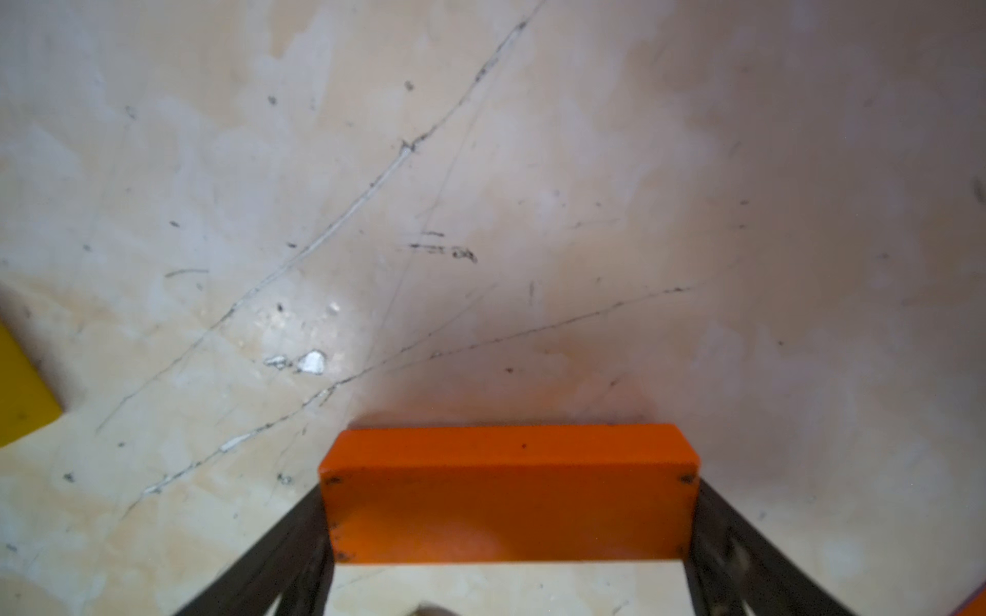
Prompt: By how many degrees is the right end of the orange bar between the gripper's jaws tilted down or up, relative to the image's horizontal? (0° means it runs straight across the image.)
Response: 5° down

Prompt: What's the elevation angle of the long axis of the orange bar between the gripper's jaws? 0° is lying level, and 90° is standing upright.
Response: 3°

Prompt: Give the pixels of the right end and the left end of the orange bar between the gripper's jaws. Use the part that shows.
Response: 712,522 and 314,489

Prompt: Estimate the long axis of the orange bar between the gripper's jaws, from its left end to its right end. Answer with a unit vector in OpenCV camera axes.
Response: [1.00, 0.08, 0.00]

